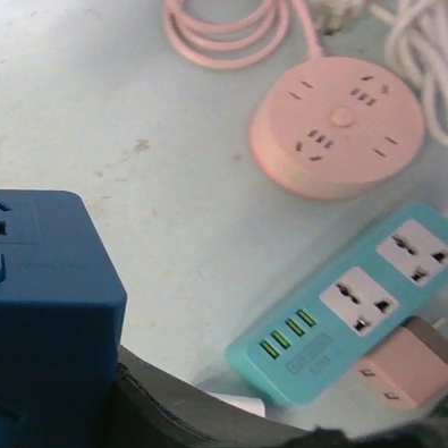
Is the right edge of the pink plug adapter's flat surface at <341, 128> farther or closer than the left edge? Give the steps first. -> Normal (right, down, forward): [0.30, -0.36, -0.88]
Result: Farther
